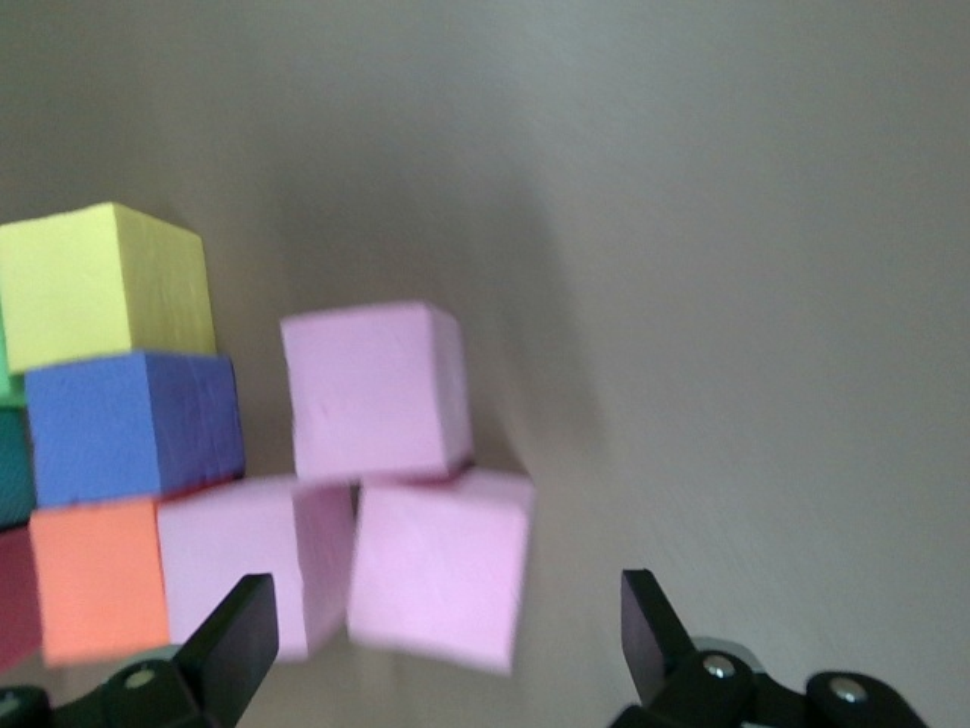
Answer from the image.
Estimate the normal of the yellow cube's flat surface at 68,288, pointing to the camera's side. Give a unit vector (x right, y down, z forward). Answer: [-0.10, -0.03, -0.99]
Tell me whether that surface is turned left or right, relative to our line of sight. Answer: left
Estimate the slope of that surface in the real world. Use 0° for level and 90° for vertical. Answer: 3°
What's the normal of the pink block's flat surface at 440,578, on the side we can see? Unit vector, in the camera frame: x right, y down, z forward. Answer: [-0.13, -0.01, -0.99]
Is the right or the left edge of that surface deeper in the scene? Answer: left
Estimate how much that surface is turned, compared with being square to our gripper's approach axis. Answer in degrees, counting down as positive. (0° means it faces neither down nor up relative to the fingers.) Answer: -7
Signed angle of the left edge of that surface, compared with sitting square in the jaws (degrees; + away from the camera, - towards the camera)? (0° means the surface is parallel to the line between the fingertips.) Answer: 7
